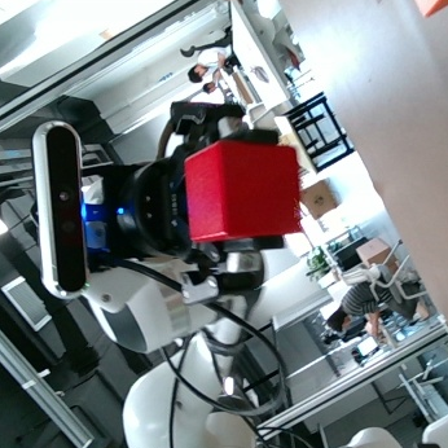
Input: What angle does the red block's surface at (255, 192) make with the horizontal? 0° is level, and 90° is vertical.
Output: 66°
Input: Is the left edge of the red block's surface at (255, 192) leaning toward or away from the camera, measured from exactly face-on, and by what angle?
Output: 21° toward
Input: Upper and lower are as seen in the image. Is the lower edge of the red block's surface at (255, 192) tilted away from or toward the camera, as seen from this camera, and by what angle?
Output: 8° toward
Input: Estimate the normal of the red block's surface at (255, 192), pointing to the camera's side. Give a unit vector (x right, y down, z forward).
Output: (0.30, -0.07, -0.95)
